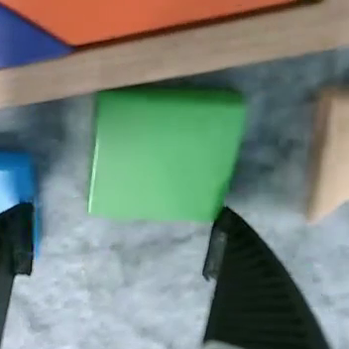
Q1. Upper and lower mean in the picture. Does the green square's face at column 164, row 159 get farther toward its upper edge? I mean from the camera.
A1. No

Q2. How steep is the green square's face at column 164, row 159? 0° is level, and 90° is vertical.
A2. 1°

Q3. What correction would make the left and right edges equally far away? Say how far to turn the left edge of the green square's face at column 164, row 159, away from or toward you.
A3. Turn it away from me by 6°

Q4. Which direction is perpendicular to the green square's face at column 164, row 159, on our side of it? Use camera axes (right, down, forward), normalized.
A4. [0.10, 0.52, -0.85]

